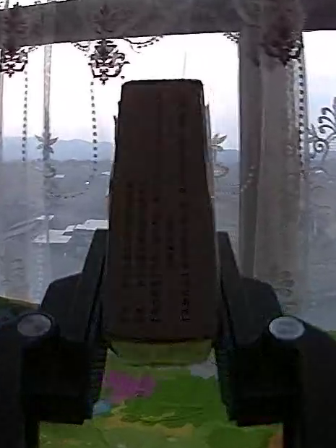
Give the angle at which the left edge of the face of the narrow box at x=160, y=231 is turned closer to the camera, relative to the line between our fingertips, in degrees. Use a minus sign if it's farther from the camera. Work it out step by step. Normal (right, down, forward): x=-0.07, y=-0.40, z=-0.91
Line between the fingertips: x=1.00, y=0.00, z=0.02
Result: -5
